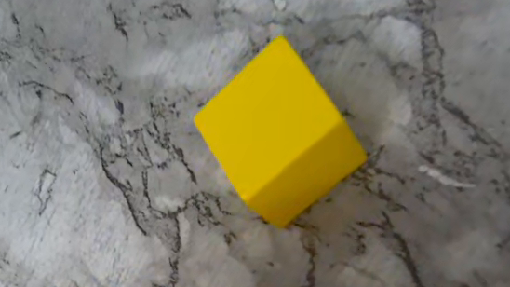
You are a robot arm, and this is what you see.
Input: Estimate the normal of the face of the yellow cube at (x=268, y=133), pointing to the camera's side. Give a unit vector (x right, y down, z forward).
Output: [-0.34, -0.24, -0.91]
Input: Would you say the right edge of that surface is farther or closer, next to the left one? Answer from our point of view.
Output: closer
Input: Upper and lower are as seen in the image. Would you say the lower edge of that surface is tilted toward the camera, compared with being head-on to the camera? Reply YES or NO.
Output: YES
